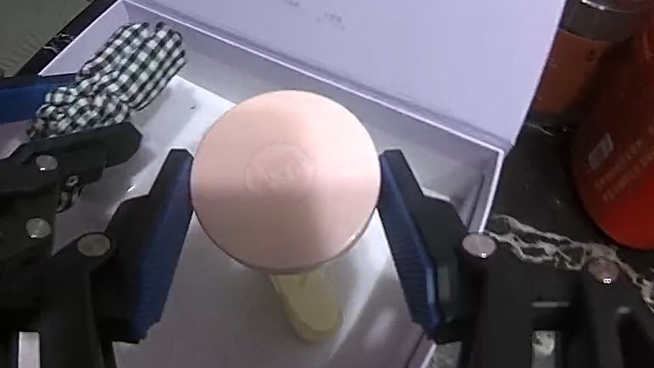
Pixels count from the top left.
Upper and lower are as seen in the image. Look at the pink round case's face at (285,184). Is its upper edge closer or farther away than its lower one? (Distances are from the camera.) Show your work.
Normal (right, down, forward): (-0.05, -0.27, -0.96)
Result: Farther away.
